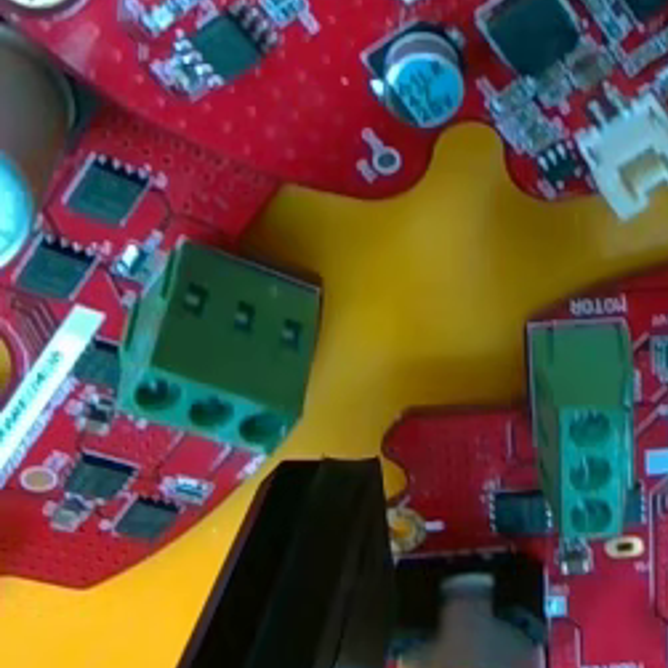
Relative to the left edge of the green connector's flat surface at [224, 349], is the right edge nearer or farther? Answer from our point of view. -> Farther.
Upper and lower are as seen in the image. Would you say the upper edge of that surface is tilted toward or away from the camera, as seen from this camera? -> Away.
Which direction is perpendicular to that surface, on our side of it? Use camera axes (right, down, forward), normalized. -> x=0.50, y=-0.43, z=-0.76
